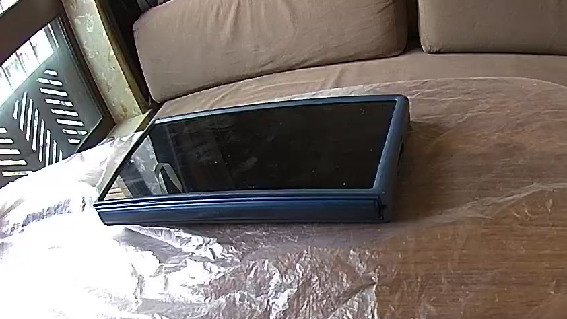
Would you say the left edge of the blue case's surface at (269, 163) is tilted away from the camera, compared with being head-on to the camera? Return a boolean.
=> True
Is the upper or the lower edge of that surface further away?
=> Upper.
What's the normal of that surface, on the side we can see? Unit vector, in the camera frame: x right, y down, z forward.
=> [-0.31, -0.75, -0.59]
